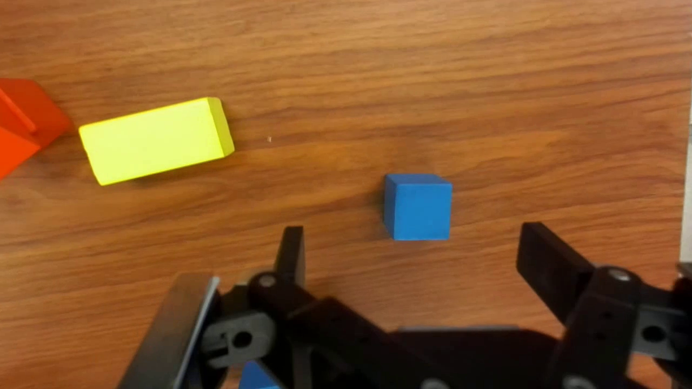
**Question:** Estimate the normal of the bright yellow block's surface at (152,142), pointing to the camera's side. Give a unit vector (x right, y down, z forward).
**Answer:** [0.09, 0.24, -0.97]

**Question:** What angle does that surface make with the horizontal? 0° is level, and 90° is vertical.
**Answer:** 1°

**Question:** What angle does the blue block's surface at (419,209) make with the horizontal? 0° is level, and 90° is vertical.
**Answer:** 2°

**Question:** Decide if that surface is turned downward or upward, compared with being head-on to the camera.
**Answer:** downward

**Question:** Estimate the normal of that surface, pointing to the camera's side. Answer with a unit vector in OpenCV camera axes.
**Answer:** [0.04, 0.21, -0.98]

